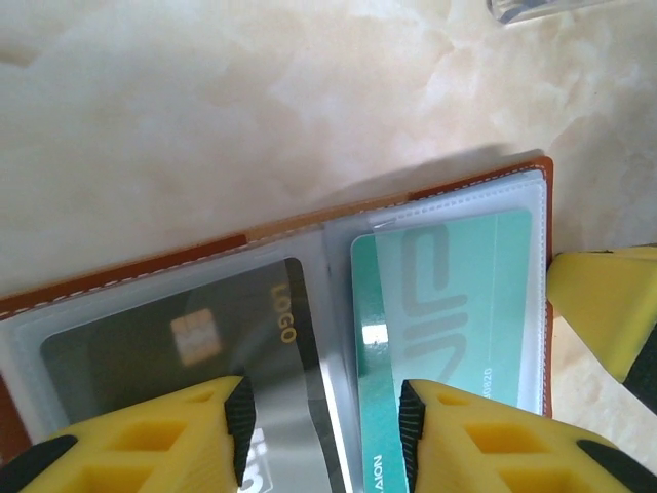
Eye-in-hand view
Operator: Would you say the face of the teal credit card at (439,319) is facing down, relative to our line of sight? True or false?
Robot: true
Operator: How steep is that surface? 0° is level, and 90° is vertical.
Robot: 3°
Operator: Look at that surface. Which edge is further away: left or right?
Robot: right
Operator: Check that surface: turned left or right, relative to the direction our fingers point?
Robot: right
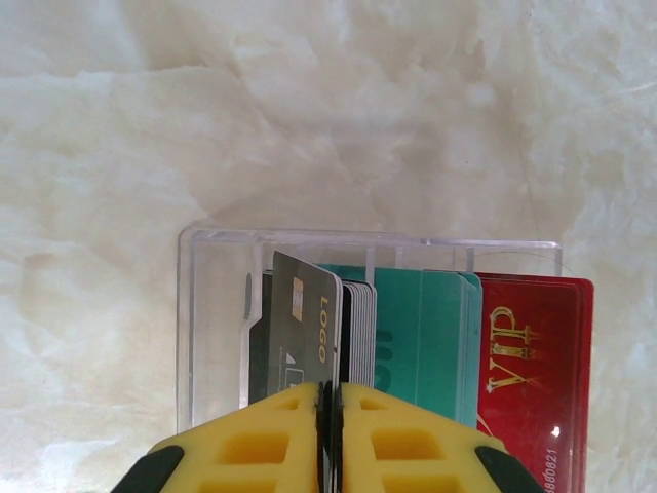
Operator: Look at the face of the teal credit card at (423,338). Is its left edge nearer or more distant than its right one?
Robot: more distant
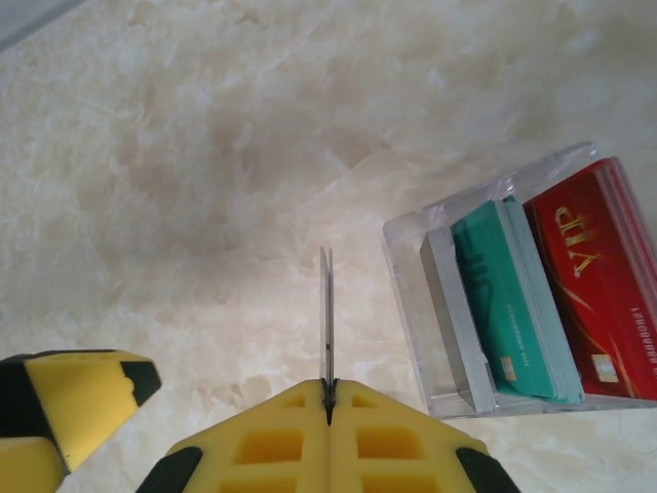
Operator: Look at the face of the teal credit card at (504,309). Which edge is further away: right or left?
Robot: left
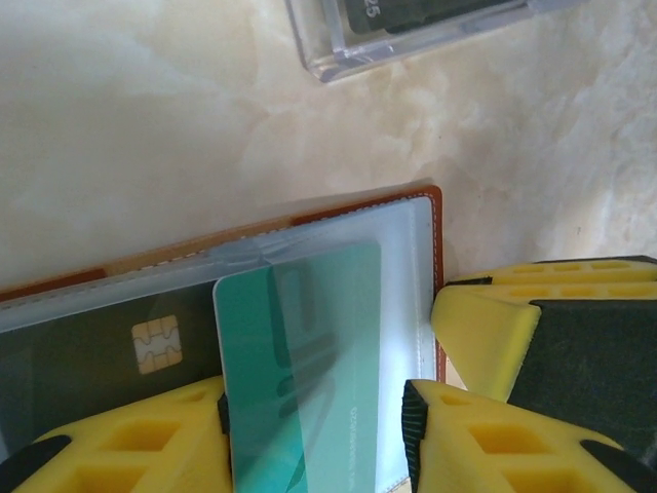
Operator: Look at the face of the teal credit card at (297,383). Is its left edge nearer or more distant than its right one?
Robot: nearer
